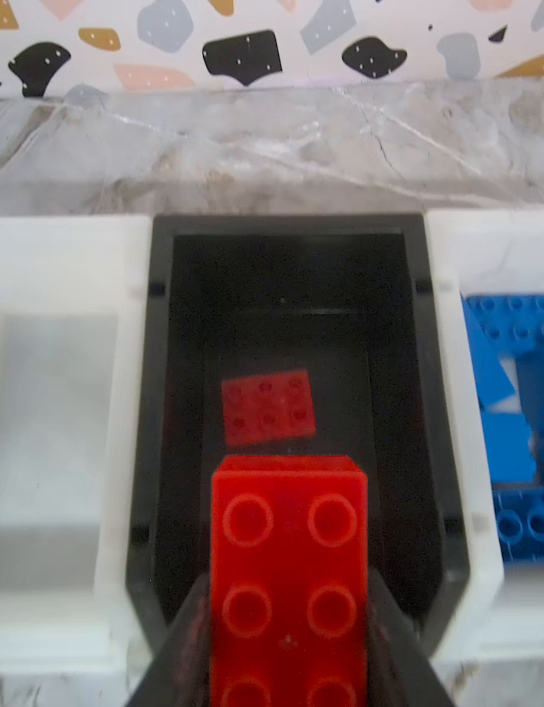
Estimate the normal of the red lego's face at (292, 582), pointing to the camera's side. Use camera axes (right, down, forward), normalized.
[-0.02, -0.10, -1.00]
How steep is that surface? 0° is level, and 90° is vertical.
13 deg
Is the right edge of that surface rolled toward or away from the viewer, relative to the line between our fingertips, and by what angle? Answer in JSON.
{"direction": "none", "degrees": 0}
